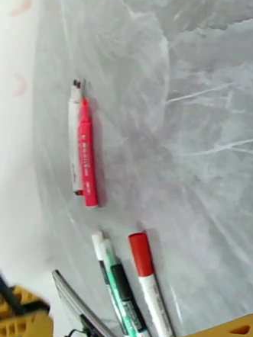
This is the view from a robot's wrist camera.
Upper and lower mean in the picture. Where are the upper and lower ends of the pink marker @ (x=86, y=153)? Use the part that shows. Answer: (x=85, y=98) and (x=92, y=207)
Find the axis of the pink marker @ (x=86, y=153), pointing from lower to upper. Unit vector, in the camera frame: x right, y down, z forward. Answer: (-0.08, -0.99, -0.14)
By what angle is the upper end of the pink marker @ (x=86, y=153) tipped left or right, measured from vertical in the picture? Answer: Left by 4 deg.
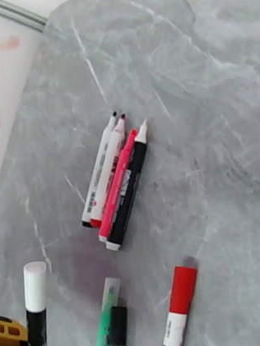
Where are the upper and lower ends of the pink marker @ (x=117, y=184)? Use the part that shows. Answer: (x=132, y=128) and (x=101, y=241)
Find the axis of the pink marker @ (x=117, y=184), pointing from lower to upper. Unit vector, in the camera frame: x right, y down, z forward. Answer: (0.26, -0.95, 0.15)
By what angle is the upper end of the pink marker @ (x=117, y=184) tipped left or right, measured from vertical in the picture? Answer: Right by 16 deg.
